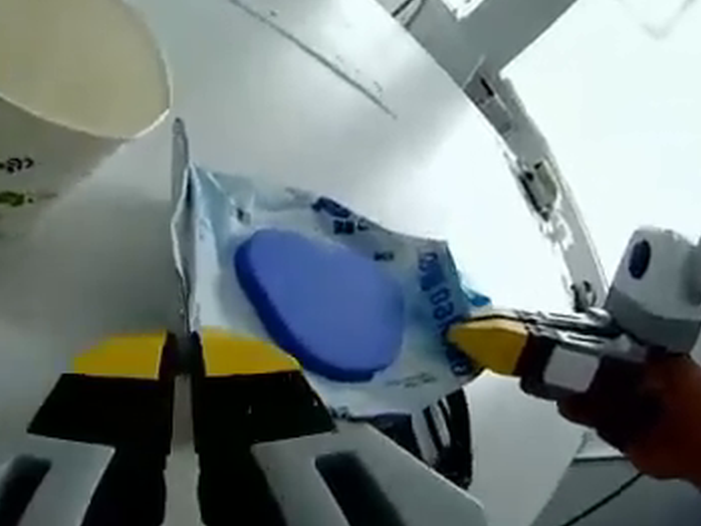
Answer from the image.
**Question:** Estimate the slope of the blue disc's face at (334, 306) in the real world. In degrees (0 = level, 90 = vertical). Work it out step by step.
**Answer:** Normal (right, down, forward): x=0.72, y=-0.42, z=-0.55
Up: x=0.77, y=-0.39, z=-0.50
Result: 4°.

